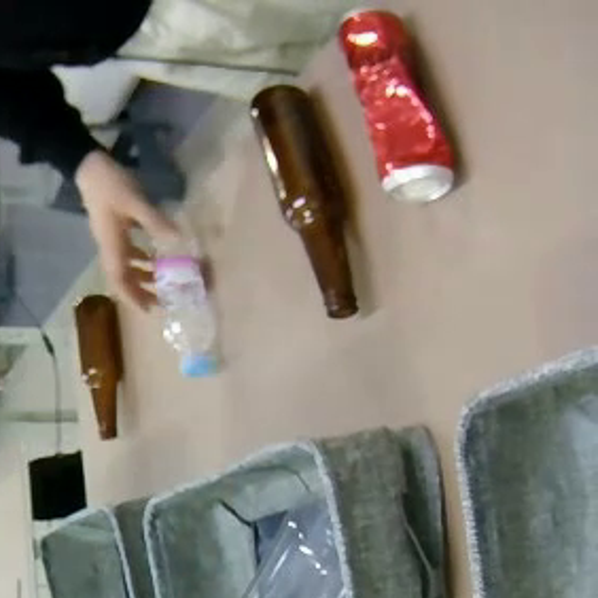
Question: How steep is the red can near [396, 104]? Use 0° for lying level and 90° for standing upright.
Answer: 3 deg.

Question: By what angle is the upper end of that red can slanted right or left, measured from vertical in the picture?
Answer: 20 deg left.

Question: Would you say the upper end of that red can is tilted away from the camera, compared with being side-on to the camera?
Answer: Yes.

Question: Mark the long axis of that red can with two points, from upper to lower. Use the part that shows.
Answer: [358, 10] and [428, 201]

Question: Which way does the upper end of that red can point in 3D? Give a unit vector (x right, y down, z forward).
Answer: x=-0.17, y=-0.95, z=0.28

